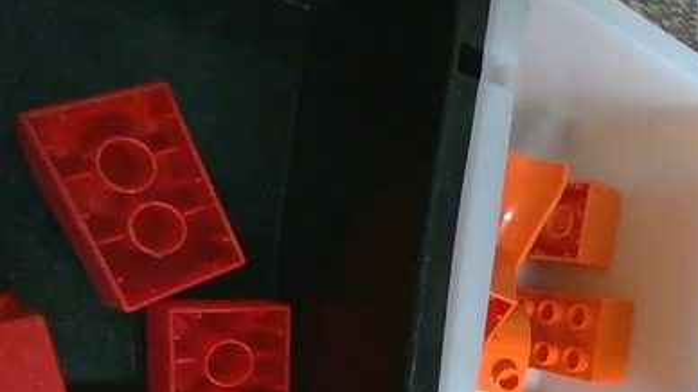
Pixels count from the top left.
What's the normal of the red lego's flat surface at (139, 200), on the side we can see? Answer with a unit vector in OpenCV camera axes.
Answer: x=0.42, y=0.00, z=-0.91
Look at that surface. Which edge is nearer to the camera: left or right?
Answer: The left edge.
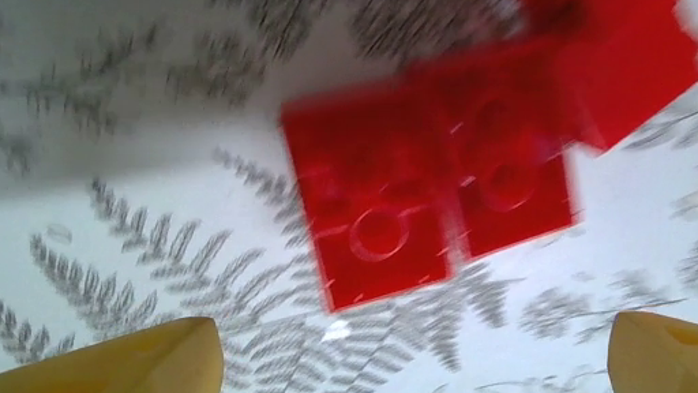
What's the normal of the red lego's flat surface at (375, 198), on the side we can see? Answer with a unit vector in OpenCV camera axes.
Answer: x=0.15, y=0.31, z=-0.94
